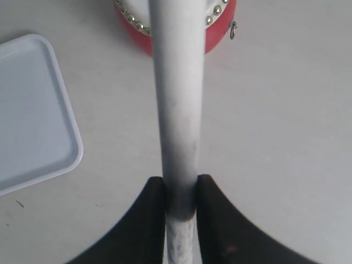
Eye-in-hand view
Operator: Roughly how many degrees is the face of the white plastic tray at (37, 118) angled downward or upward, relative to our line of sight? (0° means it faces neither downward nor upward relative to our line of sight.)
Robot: Up by 4°.
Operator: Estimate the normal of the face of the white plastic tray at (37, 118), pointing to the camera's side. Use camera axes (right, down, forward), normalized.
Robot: [-0.06, -0.02, -1.00]
